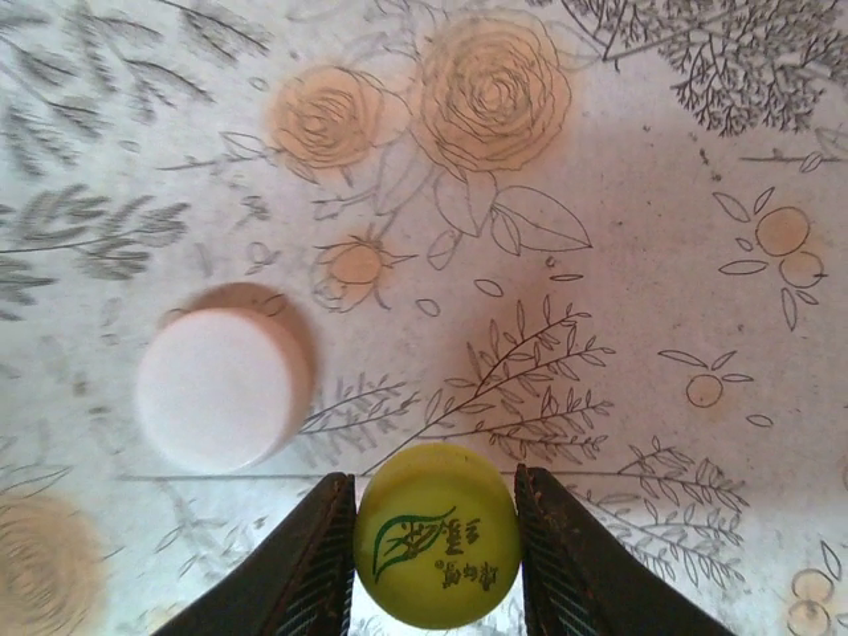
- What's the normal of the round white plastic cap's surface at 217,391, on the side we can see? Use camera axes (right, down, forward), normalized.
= (-0.07, -0.03, -1.00)
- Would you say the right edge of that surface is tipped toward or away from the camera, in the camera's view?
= toward
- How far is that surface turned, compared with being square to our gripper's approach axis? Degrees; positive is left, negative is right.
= 4
